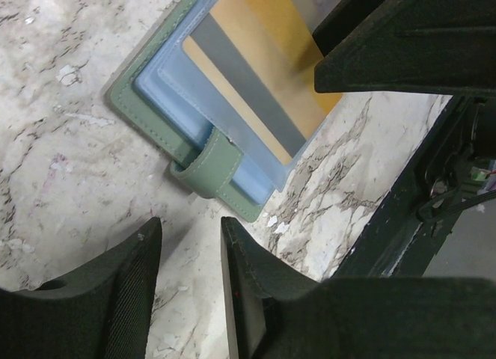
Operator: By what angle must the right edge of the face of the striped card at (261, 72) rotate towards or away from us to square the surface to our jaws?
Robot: Turn it towards us by 28 deg.
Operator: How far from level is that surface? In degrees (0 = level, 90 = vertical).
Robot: 5 deg.
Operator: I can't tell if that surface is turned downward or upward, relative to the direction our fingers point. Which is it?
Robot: Upward.
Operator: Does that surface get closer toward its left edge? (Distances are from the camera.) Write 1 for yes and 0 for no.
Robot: 1
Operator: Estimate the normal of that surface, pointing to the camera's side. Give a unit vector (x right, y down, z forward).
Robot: x=0.58, y=0.23, z=-0.78
